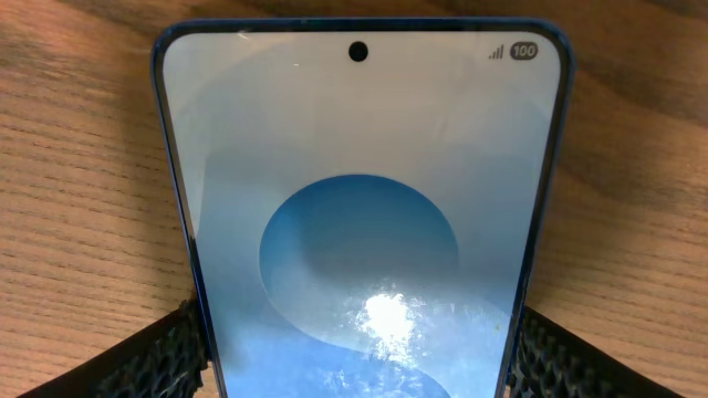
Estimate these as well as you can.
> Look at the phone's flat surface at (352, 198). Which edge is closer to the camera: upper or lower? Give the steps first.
Normal (right, down, forward): (-0.03, 0.36, -0.93)
Result: The upper edge
